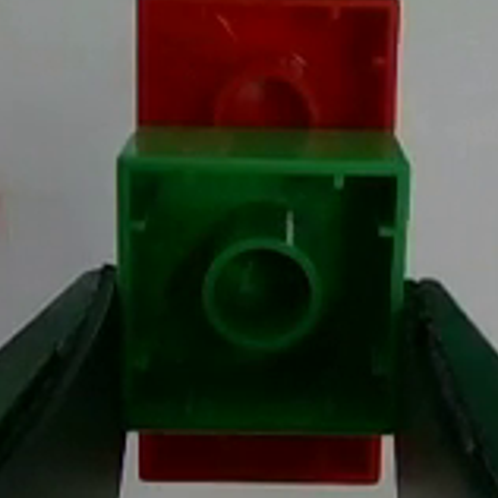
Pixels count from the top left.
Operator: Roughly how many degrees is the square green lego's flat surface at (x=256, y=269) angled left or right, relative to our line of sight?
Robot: 0 degrees
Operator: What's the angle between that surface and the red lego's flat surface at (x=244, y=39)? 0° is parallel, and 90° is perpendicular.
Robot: 5 degrees
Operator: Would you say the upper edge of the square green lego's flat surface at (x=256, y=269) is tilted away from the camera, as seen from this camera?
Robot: no
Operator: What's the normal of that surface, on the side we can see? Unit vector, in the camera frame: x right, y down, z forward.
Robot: [0.00, 0.19, -0.98]
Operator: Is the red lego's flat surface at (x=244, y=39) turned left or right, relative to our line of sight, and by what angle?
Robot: right by 3 degrees
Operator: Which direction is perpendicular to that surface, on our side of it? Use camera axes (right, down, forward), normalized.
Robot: [0.05, 0.25, -0.97]
